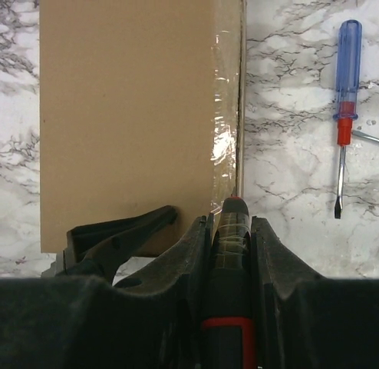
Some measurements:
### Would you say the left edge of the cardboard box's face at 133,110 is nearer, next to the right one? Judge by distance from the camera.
Nope

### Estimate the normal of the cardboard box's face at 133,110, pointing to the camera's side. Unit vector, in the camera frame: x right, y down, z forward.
(-0.27, 0.02, -0.96)

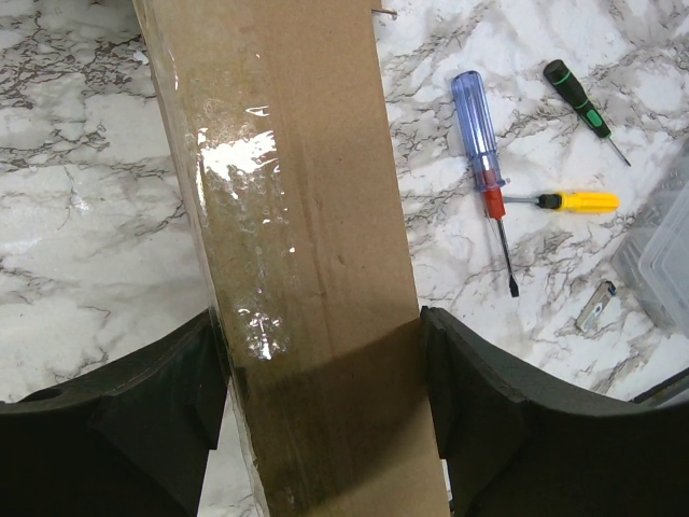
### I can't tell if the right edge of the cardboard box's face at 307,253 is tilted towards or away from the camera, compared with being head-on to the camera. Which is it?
Away from the camera

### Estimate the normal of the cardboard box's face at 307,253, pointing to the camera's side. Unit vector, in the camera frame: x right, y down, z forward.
(0.35, 0.06, -0.94)

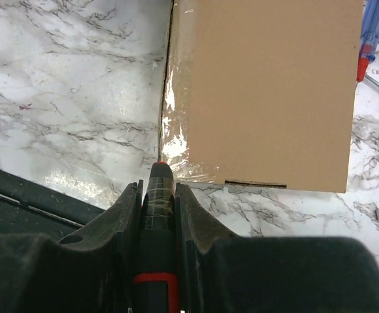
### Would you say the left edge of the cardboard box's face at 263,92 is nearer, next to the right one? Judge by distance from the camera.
Yep

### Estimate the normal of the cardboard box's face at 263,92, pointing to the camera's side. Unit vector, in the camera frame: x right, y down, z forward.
(0.11, 0.02, -0.99)

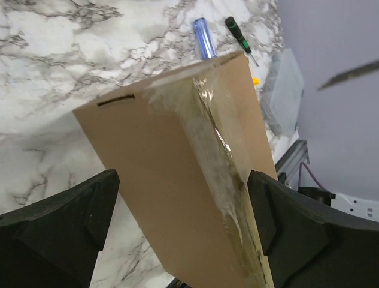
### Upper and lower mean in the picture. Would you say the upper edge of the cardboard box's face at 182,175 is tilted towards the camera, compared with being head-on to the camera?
Yep

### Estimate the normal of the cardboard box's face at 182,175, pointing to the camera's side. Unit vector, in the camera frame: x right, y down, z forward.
(-0.62, 0.49, -0.61)

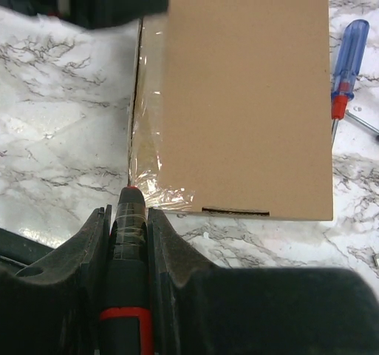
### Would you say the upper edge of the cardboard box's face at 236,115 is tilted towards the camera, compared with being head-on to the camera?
Nope

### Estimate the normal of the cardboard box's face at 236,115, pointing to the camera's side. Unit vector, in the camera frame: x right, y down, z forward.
(0.17, -0.09, -0.98)

